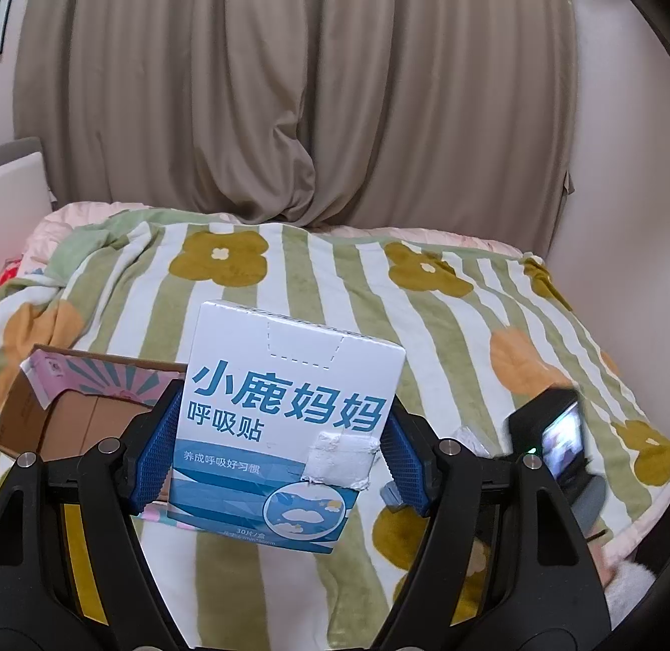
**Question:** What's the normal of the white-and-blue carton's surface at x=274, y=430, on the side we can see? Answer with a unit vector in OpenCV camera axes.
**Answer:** [0.13, 0.04, -0.99]

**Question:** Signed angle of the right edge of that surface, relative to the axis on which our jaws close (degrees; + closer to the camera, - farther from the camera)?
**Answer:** 4

